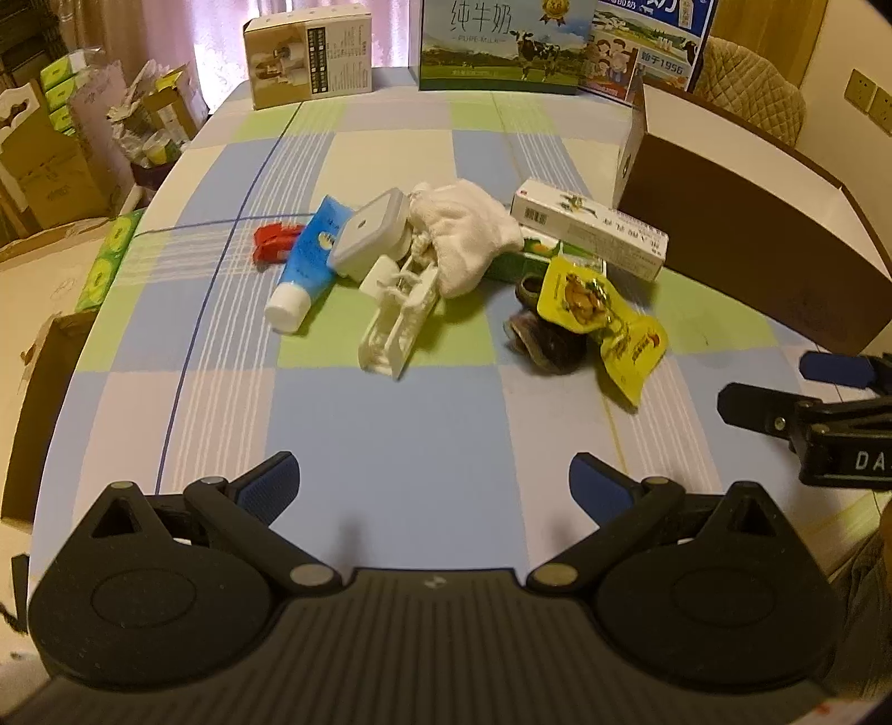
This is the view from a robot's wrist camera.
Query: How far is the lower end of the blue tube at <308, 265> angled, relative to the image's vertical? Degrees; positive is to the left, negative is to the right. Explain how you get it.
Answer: Ends: lower <280, 332>; upper <338, 200>
Result: 24
